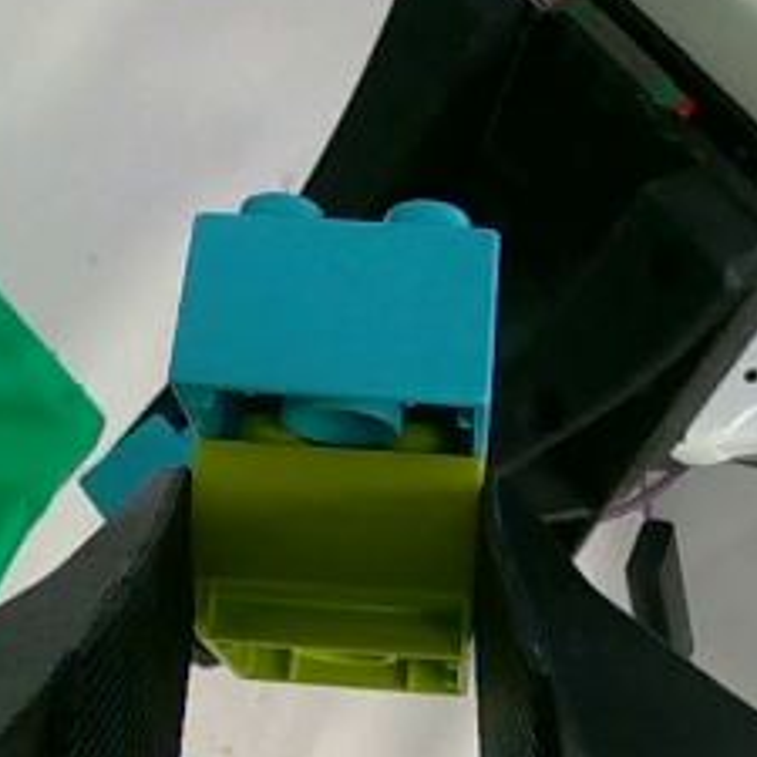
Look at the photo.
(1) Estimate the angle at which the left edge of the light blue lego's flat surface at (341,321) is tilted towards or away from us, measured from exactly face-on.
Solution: Away by 3°
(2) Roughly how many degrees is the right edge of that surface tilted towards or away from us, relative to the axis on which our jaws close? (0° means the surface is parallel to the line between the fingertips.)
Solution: Towards by 1°
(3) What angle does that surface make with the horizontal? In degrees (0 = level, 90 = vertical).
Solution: 68°
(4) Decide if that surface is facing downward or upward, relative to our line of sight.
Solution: Up
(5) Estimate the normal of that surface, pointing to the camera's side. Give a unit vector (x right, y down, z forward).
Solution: x=-0.03, y=-0.33, z=-0.95
